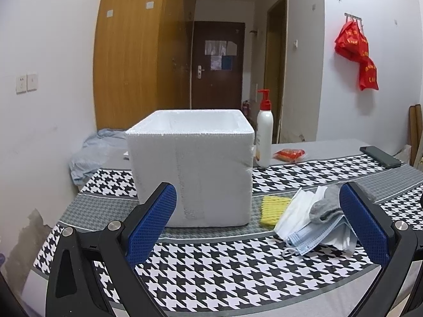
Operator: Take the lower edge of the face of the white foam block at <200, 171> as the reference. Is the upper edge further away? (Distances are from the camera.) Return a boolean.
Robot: false
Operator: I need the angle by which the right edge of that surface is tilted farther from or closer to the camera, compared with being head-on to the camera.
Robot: 3° closer
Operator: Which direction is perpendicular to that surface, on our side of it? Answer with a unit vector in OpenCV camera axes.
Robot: x=0.01, y=0.41, z=-0.91
